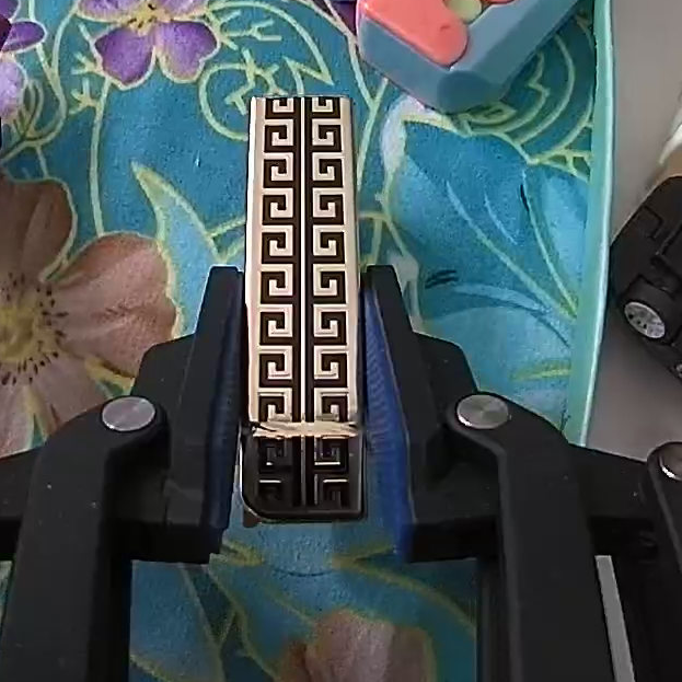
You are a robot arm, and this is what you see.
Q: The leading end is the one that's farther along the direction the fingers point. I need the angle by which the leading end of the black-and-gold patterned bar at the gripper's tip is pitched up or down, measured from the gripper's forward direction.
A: up by 45°
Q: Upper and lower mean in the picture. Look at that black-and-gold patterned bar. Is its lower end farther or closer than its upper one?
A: closer
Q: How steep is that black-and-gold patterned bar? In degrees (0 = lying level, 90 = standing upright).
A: 0°
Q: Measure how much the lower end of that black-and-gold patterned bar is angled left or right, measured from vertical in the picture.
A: right by 2°
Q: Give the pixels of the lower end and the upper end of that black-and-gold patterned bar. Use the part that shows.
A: x=306, y=522 and x=294, y=94
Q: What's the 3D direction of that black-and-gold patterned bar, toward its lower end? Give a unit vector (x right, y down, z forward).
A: (0.05, 0.98, -0.19)
